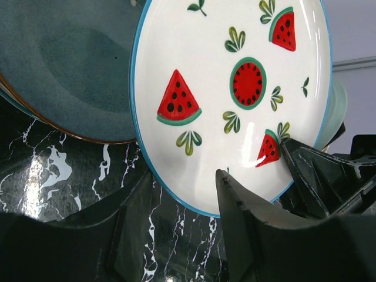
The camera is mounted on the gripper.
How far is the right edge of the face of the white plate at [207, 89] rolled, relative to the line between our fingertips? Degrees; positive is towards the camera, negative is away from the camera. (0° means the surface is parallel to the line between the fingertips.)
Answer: -37
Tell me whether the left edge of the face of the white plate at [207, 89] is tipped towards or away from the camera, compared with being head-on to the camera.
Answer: towards
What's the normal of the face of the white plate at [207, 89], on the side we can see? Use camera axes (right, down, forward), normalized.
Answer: (0.60, 0.23, -0.76)
